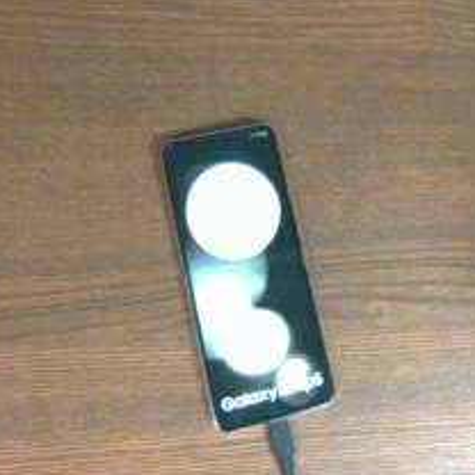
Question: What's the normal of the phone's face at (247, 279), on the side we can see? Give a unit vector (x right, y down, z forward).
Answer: [0.18, -0.04, -0.98]

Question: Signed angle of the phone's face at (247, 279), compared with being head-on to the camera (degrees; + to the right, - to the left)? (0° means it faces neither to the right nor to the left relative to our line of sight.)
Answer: 11

